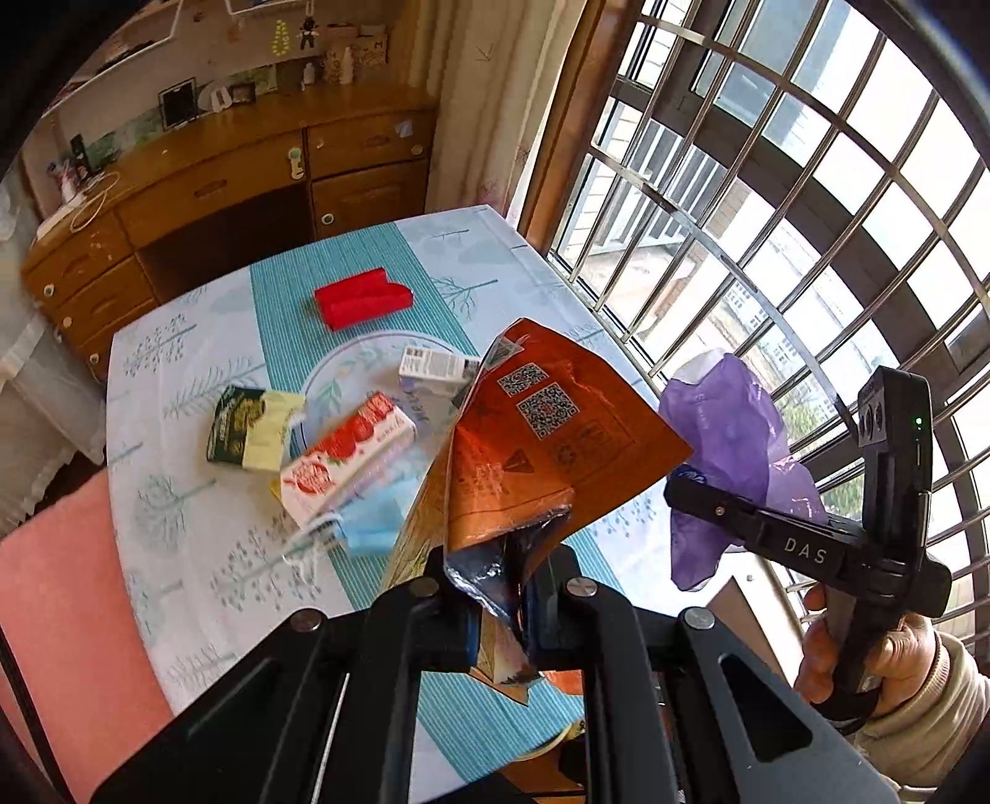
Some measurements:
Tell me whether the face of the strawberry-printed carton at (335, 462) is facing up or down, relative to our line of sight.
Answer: Up
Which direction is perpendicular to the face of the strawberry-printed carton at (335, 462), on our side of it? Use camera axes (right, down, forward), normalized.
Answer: [0.18, -0.47, -0.86]
